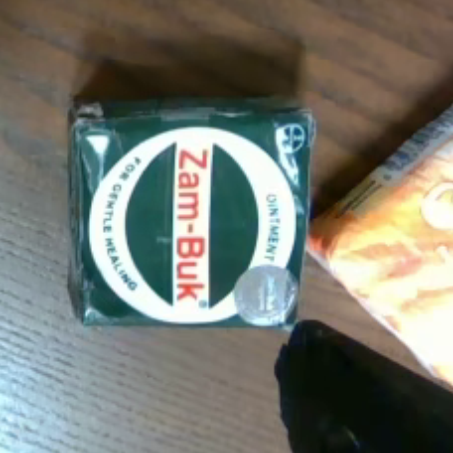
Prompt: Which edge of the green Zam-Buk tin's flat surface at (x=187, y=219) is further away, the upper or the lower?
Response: Lower.

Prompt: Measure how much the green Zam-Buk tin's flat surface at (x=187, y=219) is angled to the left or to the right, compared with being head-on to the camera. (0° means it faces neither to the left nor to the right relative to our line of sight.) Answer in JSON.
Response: {"direction": "right", "degrees": 13}

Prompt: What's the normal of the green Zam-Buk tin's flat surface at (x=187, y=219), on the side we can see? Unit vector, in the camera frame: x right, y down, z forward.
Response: x=0.26, y=0.30, z=-0.92

